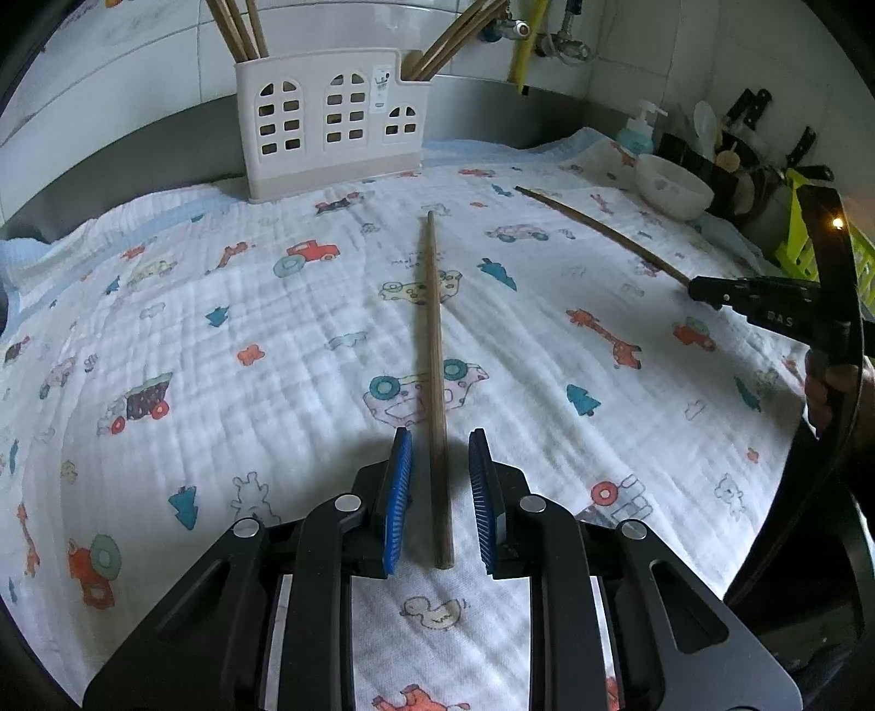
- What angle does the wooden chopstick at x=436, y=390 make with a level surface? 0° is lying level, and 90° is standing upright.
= 1 degree.
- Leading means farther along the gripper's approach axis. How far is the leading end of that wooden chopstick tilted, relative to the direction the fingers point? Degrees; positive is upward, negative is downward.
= 35
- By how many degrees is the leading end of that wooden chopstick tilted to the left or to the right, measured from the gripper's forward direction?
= To the left by 2 degrees.
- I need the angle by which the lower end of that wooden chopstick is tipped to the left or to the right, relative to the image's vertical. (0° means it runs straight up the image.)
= To the right by 2 degrees.
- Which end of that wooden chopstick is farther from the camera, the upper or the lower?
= The upper end.
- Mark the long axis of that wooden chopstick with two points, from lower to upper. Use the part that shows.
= x=442, y=569 and x=430, y=210
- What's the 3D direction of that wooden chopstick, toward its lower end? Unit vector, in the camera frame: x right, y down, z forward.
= [0.03, 0.77, -0.64]
